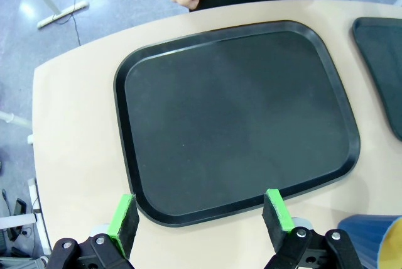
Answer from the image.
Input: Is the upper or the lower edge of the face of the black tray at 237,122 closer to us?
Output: The lower edge.
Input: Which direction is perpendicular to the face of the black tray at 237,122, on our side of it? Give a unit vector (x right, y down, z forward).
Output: x=-0.03, y=-0.19, z=-0.98
